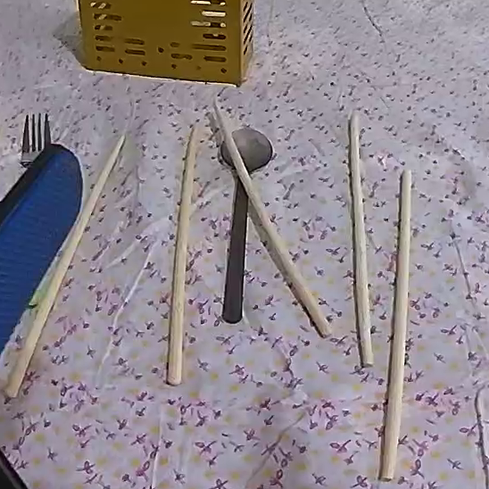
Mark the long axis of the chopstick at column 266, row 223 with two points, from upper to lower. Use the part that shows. column 211, row 105 and column 325, row 337
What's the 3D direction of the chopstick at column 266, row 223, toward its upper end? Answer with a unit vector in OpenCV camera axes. (-0.29, -0.72, 0.63)
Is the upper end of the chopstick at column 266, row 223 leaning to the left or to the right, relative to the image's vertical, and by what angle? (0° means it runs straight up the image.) 26° to the left
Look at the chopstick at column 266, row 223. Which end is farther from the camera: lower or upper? the upper end
